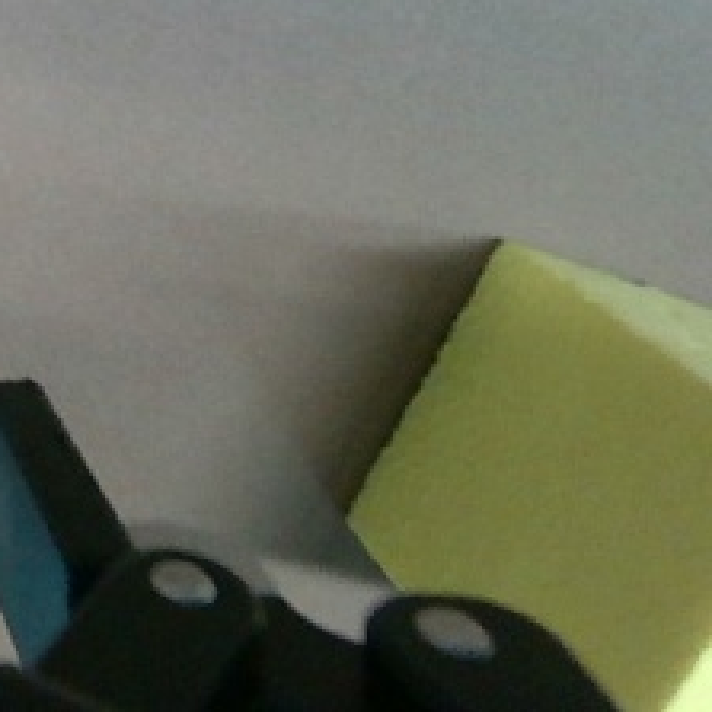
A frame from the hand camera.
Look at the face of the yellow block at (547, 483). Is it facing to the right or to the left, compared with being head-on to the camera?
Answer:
Left
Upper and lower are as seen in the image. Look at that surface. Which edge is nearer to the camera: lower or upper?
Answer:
Lower
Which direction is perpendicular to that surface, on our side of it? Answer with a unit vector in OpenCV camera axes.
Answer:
(-0.76, -0.24, -0.61)
